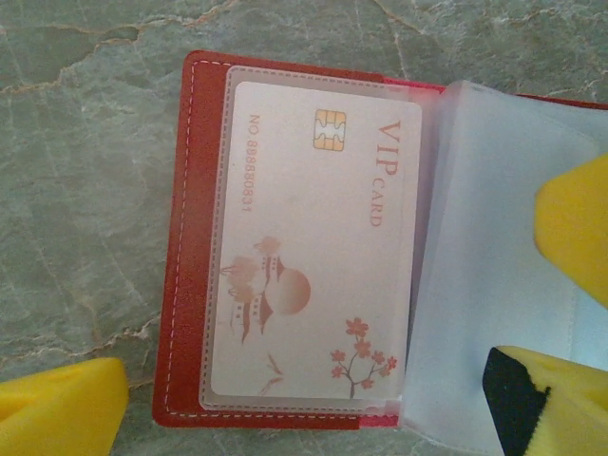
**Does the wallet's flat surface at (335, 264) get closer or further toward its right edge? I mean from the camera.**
further

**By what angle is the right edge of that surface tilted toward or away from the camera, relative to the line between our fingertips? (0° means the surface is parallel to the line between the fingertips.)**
away from the camera by 5 degrees

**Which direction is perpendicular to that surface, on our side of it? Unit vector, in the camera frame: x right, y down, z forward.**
[0.07, -0.04, -1.00]

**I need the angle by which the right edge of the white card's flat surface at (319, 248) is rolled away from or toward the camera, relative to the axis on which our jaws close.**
away from the camera by 6 degrees

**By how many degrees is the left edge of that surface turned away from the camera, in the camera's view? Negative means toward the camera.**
-8

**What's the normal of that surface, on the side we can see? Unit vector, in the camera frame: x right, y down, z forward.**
[0.09, -0.04, -0.99]

